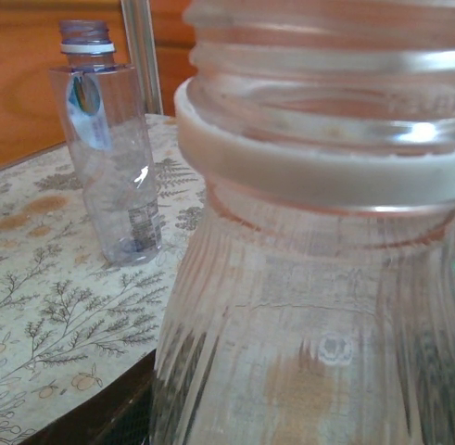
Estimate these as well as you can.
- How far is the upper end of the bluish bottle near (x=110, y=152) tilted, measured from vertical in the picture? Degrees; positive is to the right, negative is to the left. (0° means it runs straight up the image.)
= -10
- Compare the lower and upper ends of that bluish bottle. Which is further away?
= Lower.
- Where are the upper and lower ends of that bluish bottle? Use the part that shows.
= (x=86, y=20) and (x=131, y=266)
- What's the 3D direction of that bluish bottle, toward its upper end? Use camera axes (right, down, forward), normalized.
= [-0.04, -0.89, -0.45]
